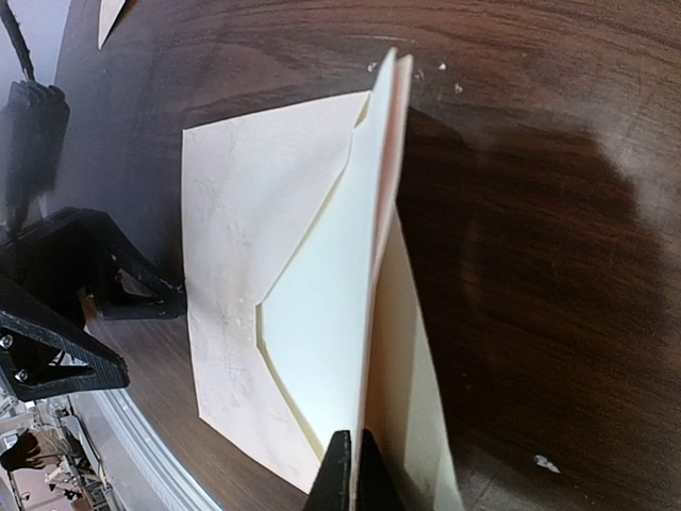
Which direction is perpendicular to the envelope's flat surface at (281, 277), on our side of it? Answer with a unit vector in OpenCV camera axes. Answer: [-0.61, 0.13, -0.78]
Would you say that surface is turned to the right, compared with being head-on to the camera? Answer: nope
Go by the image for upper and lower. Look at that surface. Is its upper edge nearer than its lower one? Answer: yep
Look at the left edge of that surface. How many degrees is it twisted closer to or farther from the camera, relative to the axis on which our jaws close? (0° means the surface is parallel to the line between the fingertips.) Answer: farther by 36°
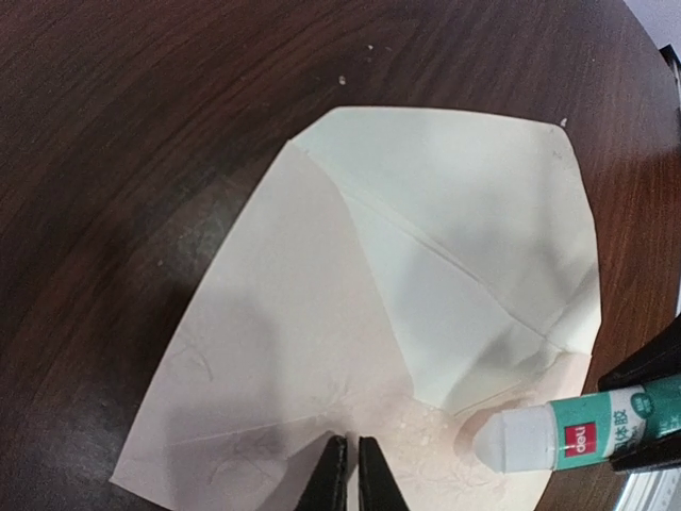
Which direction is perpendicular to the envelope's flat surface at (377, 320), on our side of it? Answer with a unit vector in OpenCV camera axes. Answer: [0.32, -0.14, -0.94]
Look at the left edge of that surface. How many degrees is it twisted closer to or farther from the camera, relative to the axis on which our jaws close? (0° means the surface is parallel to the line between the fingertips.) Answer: closer by 20°
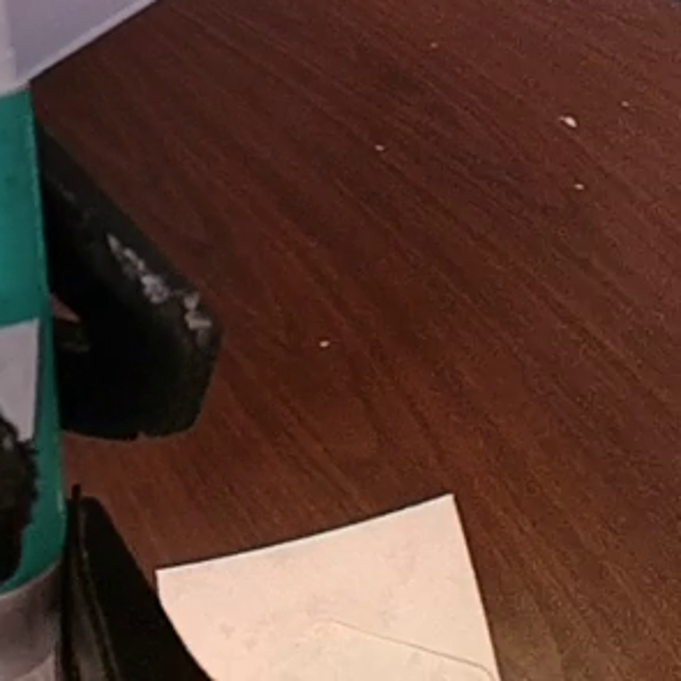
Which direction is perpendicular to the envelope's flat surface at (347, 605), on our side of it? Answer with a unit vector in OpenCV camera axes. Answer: [-0.04, -0.46, -0.88]
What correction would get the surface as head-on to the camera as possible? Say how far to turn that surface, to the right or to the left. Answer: 0°
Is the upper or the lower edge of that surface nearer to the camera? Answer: lower
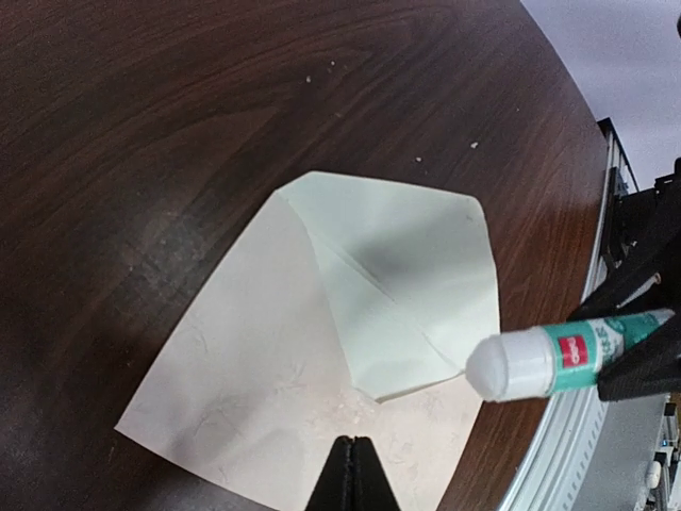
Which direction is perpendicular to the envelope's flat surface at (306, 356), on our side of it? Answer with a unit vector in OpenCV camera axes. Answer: [0.48, -0.17, -0.86]
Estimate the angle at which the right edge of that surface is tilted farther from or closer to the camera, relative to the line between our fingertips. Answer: farther by 31°
